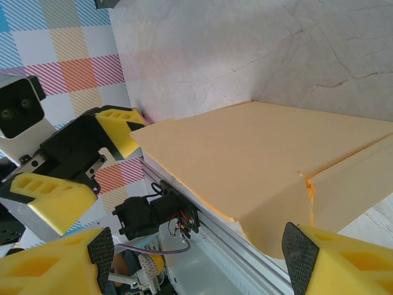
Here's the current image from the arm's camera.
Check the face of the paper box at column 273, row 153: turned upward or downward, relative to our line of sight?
upward
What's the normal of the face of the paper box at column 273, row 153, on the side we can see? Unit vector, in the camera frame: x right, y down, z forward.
x=-0.13, y=-0.92, z=-0.37
